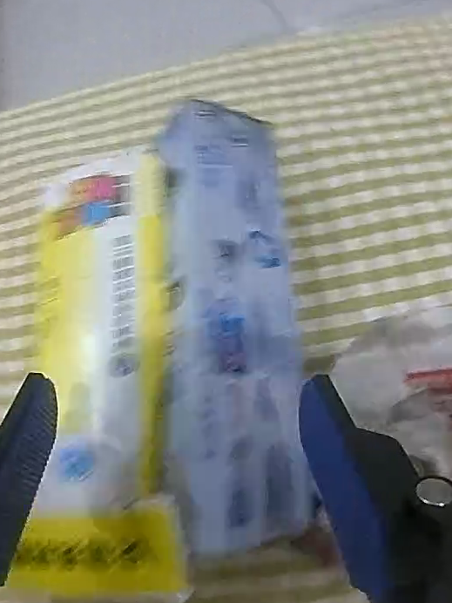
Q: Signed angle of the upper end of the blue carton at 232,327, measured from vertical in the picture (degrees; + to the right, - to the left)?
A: -3
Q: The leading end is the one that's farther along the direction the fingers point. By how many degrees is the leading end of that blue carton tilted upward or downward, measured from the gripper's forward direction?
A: up by 44 degrees
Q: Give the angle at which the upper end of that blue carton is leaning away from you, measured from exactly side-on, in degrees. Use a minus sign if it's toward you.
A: 29
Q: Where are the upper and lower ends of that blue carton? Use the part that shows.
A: 216,99 and 242,554
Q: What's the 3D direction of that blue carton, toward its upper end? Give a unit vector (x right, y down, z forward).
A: x=-0.05, y=-0.89, z=0.45
